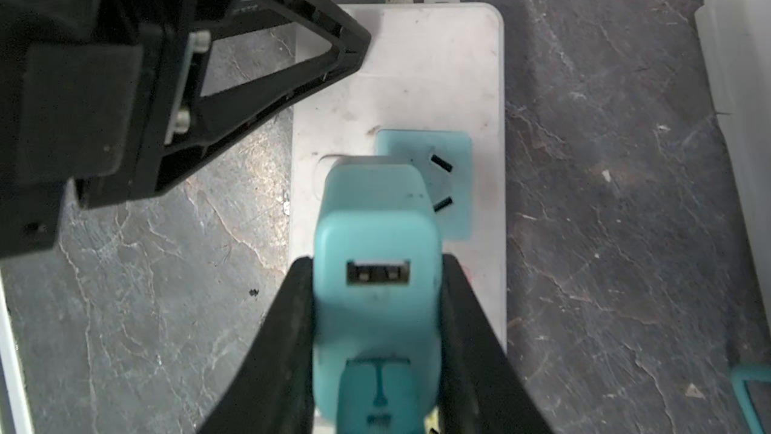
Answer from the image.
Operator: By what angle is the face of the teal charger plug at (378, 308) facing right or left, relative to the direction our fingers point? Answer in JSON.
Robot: {"direction": "none", "degrees": 0}
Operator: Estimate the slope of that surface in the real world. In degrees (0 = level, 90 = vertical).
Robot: 10 degrees
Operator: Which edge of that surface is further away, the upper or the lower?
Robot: Lower
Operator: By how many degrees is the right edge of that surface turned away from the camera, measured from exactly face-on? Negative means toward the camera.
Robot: 1
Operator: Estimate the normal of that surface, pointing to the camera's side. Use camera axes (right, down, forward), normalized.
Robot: [0.03, 0.22, -0.97]
